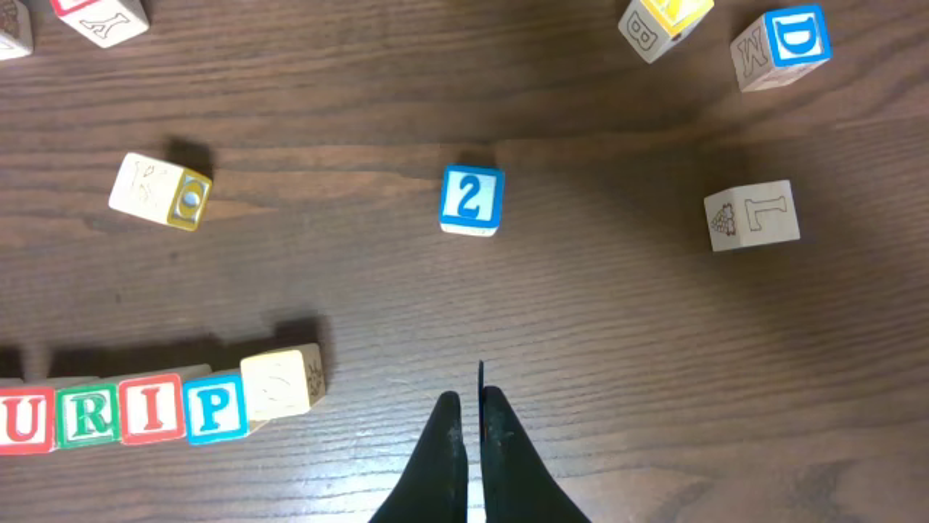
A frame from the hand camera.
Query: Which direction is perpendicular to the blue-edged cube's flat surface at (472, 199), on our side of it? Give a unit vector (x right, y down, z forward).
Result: (-0.02, -0.06, -1.00)
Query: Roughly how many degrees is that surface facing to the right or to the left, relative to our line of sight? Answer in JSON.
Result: {"direction": "none", "degrees": 0}
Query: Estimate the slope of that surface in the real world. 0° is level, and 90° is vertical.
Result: 2 deg
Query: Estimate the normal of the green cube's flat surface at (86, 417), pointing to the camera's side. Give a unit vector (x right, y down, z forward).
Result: (0.02, -0.03, -1.00)
